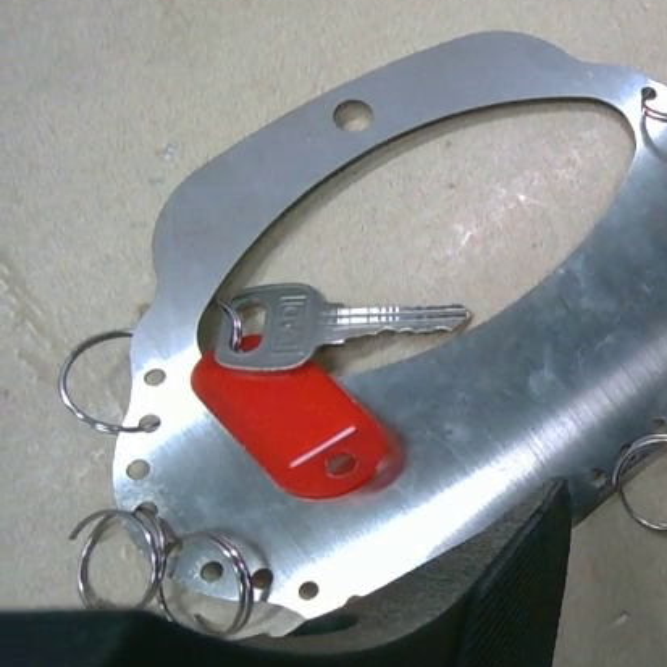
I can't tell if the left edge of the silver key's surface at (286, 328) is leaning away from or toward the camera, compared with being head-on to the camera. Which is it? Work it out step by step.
Normal (right, down, forward): x=-0.21, y=-0.56, z=-0.80
Result: away
